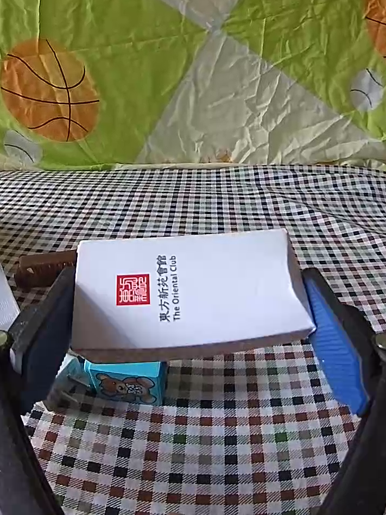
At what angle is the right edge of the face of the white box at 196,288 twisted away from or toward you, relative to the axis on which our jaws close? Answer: 2 degrees toward
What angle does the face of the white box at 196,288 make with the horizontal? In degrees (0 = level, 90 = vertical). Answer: 27 degrees
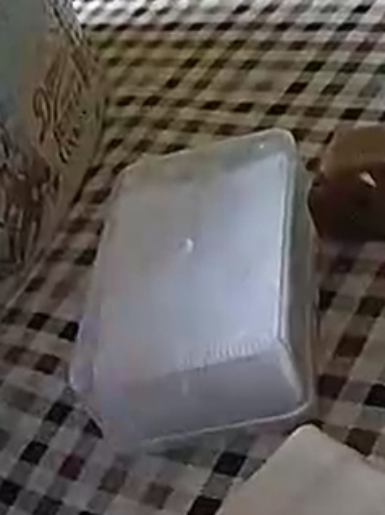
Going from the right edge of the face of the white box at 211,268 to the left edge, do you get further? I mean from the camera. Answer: yes
